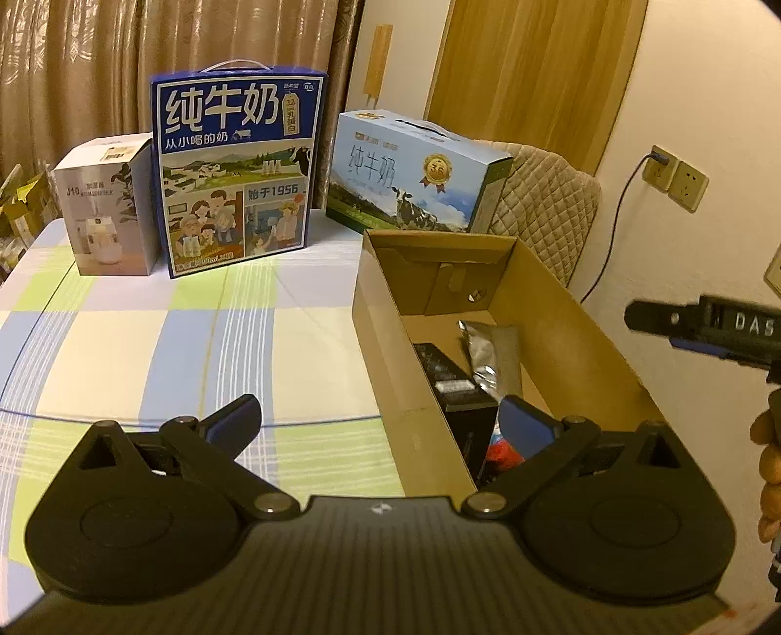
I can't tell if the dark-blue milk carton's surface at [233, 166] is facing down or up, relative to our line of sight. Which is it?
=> down
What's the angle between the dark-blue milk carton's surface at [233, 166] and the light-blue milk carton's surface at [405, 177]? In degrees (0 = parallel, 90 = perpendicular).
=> 71 deg
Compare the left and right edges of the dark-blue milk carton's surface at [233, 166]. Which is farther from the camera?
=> the right edge
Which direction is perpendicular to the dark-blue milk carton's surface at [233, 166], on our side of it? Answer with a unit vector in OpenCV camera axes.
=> x=0.57, y=0.63, z=-0.53
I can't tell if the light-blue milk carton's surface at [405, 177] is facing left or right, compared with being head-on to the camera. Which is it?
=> left
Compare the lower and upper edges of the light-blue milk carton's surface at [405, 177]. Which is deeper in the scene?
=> the lower edge
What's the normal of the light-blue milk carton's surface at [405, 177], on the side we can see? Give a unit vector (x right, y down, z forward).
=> x=-0.56, y=0.44, z=-0.70
